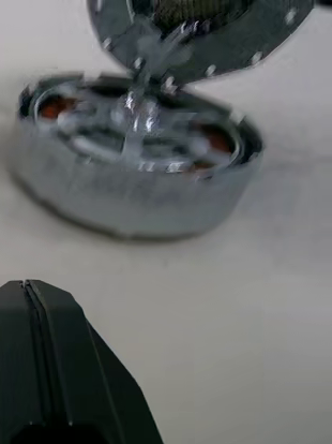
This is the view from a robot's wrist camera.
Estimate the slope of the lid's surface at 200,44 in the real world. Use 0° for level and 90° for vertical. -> 82°
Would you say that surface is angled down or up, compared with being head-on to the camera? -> down
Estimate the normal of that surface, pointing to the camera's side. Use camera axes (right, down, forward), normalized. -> [-0.10, 0.65, -0.75]
